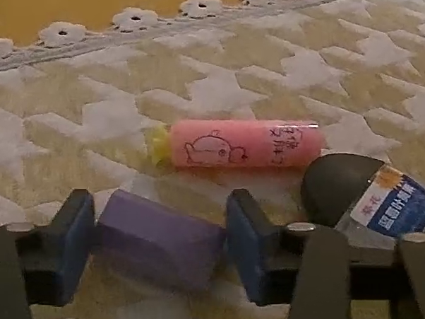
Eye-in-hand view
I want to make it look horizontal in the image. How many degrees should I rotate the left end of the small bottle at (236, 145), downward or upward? 0°
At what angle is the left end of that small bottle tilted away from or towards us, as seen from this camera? towards us by 5°
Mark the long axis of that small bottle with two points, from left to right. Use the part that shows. (150, 144) and (322, 144)
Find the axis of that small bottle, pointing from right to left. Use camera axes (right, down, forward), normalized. (-1.00, 0.00, -0.03)
